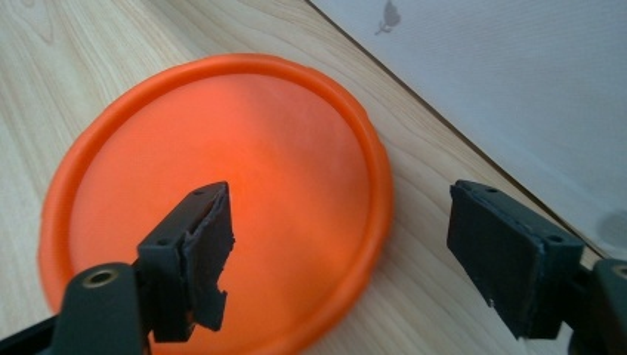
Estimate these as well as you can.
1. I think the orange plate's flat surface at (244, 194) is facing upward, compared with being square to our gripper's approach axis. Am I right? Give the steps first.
Normal (right, down, forward): x=-0.06, y=-0.40, z=-0.92
Fingers: x=-0.01, y=-0.31, z=0.95
Result: yep
